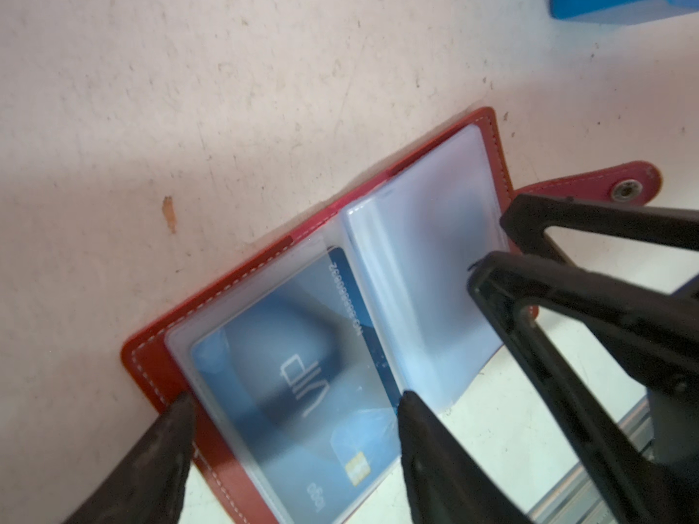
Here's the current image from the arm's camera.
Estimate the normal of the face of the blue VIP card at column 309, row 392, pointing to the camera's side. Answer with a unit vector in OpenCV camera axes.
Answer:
[0.53, 0.18, -0.83]
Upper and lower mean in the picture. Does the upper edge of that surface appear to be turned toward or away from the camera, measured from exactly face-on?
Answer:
Toward
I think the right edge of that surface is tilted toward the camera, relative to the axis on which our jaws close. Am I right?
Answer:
No
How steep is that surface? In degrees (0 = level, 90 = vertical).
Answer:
4 degrees
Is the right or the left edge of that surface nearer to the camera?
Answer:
Left
